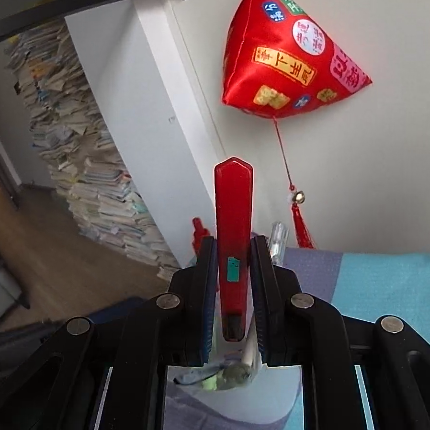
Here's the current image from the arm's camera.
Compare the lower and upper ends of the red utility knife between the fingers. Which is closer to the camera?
The upper end
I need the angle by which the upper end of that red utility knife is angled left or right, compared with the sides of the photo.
0 degrees
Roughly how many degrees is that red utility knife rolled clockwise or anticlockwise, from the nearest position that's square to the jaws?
0 degrees
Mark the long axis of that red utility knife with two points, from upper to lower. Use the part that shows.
(234, 157) and (234, 341)
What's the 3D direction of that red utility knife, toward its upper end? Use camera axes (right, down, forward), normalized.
(-0.02, -0.94, -0.33)
